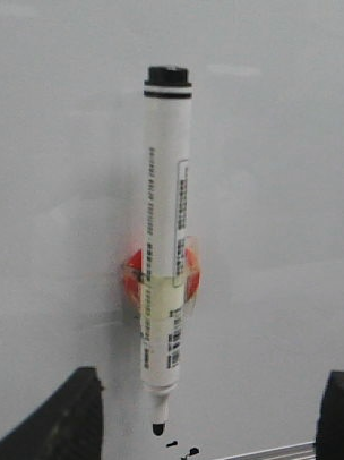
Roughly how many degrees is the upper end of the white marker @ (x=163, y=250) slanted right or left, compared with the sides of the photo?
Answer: right by 2°
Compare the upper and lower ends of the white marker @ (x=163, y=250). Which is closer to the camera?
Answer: upper
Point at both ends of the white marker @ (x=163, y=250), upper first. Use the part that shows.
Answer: (x=168, y=66) and (x=156, y=434)
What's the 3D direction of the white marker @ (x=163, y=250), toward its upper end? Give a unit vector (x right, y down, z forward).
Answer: (0.04, -0.95, -0.30)
